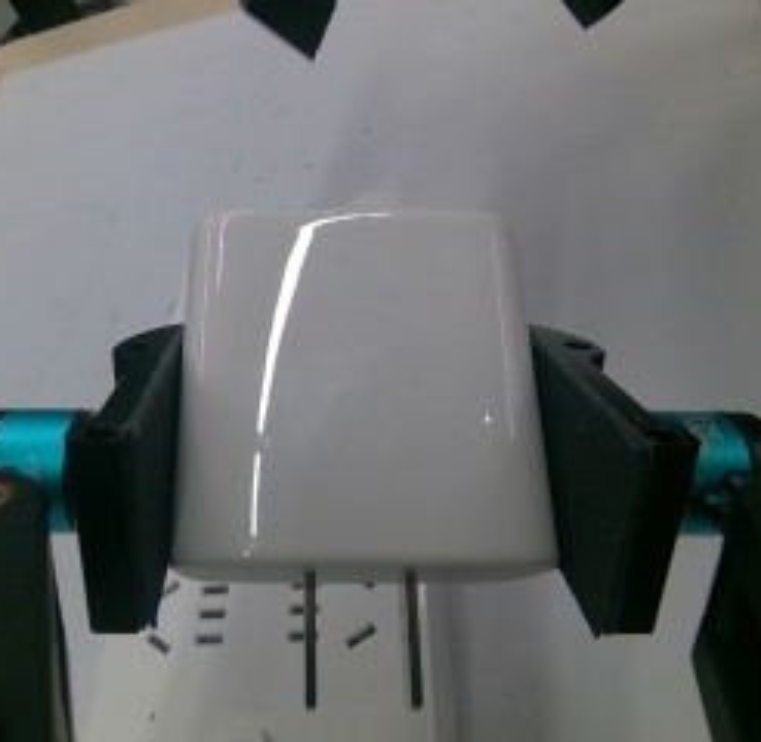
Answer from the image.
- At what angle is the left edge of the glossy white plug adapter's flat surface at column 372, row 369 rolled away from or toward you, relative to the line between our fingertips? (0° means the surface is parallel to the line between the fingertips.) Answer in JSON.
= {"direction": "toward", "degrees": 2}
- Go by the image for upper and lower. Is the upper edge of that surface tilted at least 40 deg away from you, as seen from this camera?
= no
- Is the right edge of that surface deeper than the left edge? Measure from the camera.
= yes
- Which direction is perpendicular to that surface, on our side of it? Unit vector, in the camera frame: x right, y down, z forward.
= [0.16, -0.40, -0.90]
